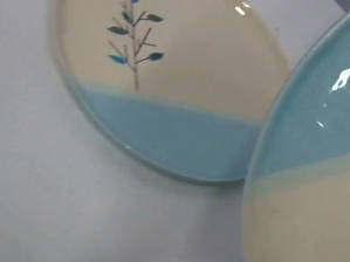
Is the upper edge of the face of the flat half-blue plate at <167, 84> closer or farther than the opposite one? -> Farther
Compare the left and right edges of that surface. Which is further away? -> The right edge
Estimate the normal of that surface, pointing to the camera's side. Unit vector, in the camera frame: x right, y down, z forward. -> x=0.37, y=-0.50, z=-0.78
